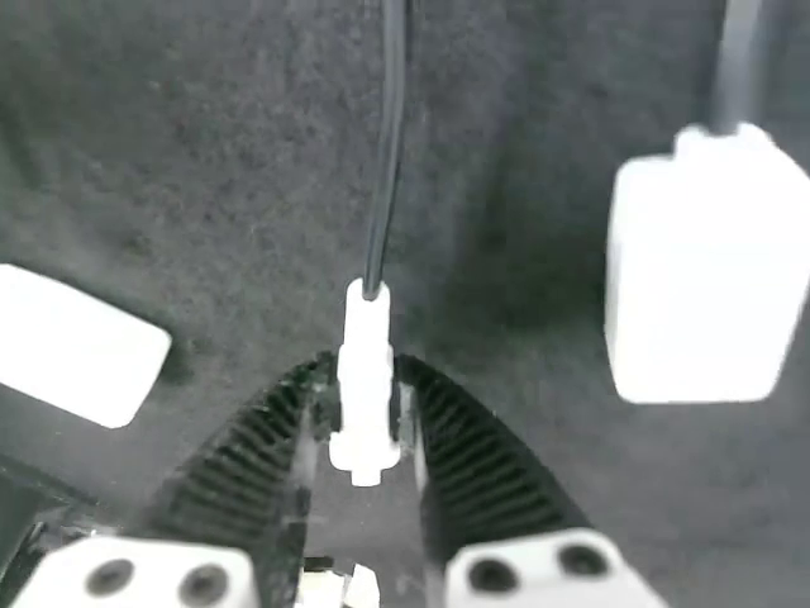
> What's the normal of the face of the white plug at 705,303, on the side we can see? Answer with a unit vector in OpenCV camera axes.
x=-0.19, y=0.69, z=-0.70
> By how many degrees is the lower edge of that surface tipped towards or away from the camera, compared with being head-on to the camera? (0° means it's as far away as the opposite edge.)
44° away.
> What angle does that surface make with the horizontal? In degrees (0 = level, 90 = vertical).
3°.
